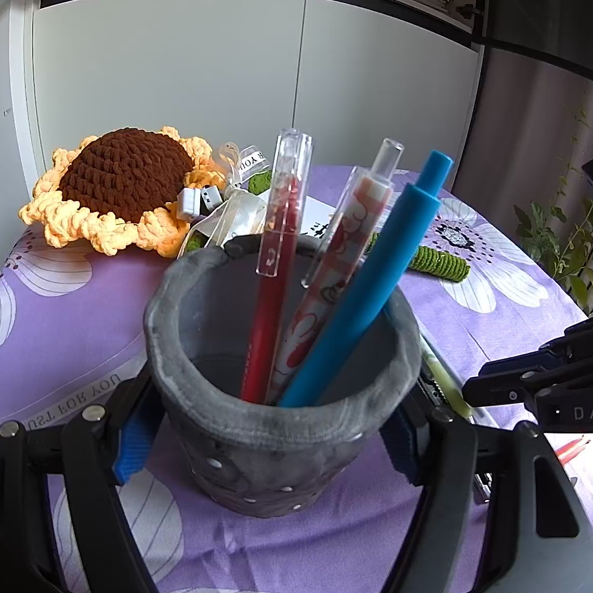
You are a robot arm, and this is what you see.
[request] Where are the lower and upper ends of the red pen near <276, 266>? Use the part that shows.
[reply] <254, 403> and <298, 130>
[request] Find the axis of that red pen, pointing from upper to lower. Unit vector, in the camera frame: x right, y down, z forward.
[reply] [-0.16, 0.98, 0.08]
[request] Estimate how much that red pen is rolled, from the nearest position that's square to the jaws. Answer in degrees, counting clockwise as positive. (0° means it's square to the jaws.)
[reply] 9
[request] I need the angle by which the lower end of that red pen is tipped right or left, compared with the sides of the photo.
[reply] Left by 9 degrees
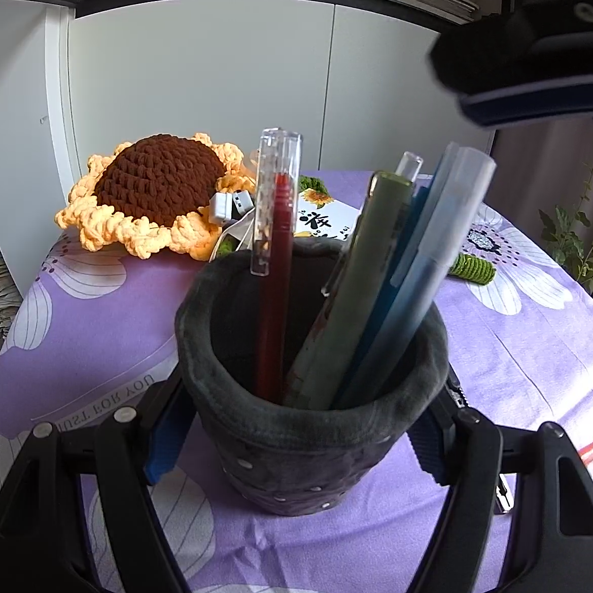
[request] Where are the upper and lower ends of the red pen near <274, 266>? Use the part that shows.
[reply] <282, 129> and <270, 403>
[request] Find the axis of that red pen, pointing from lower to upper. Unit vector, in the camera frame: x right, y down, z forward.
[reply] [0.04, -0.99, -0.12]
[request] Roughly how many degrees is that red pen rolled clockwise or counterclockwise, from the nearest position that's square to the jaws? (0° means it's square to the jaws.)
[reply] Clockwise by 2 degrees
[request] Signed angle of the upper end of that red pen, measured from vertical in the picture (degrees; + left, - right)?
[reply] -3
